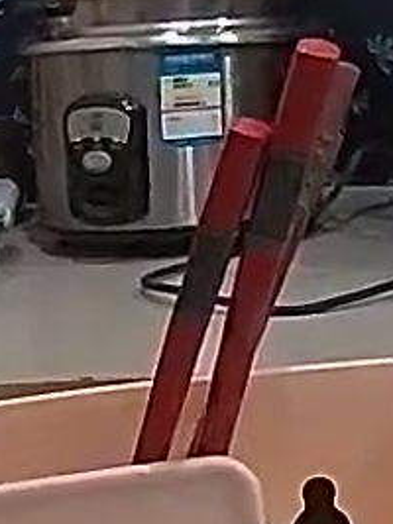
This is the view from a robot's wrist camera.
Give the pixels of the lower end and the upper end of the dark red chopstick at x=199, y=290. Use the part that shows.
x=148, y=465 and x=255, y=118

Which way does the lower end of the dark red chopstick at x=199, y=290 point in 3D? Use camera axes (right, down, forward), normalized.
[-0.23, 0.84, 0.50]

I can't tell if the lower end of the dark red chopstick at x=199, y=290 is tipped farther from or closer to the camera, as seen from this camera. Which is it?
farther from the camera

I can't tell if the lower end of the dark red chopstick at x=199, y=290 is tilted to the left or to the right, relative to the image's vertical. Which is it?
to the left

